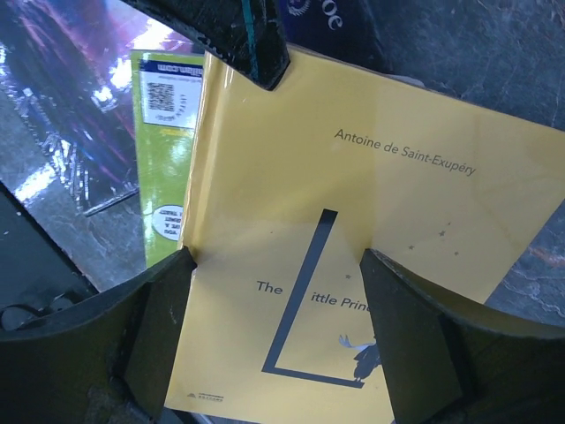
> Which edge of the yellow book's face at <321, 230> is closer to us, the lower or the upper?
the upper edge
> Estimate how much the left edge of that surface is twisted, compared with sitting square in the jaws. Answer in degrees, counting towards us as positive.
0
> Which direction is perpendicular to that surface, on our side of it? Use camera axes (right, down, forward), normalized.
[0.02, 0.47, -0.88]
